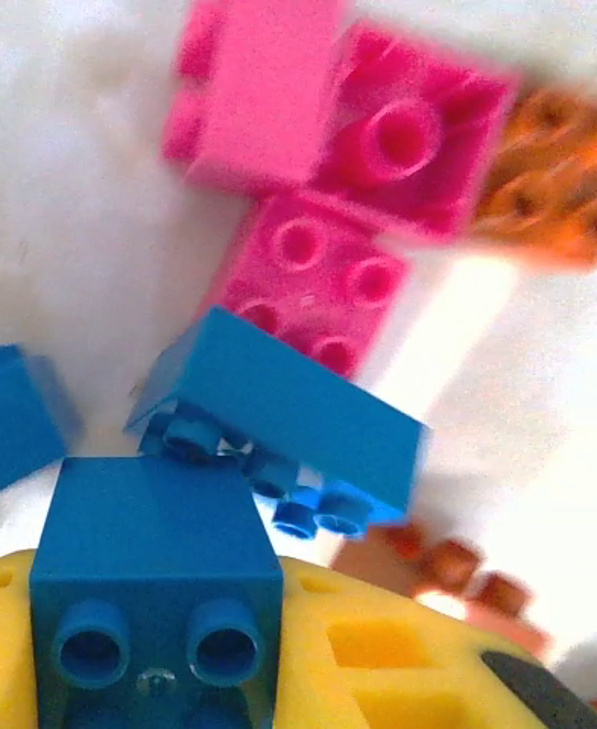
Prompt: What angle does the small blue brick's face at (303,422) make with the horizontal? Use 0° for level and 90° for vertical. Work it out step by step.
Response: Normal (right, down, forward): (0.45, -0.18, -0.87)
Up: (0.30, 0.15, -0.94)
Result: 22 degrees

